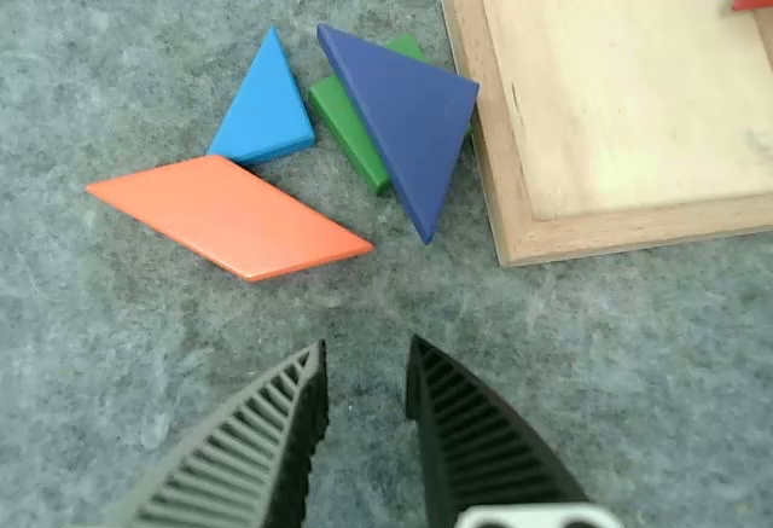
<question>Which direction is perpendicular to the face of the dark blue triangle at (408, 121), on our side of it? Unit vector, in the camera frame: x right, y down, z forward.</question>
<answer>[0.23, -0.22, -0.95]</answer>
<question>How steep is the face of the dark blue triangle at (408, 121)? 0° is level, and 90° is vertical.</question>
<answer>9°</answer>
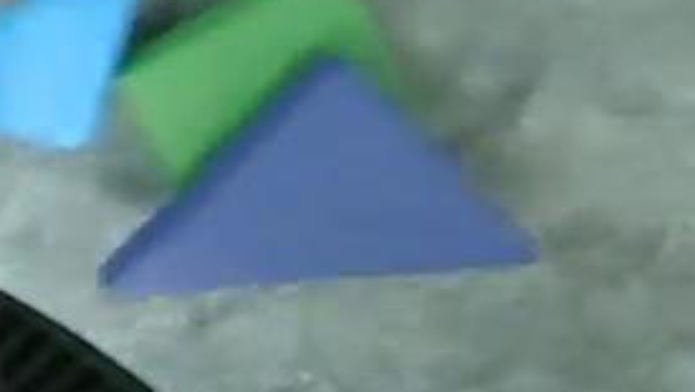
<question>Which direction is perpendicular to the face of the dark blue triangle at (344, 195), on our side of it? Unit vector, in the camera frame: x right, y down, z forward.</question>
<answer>[0.21, 0.49, -0.85]</answer>
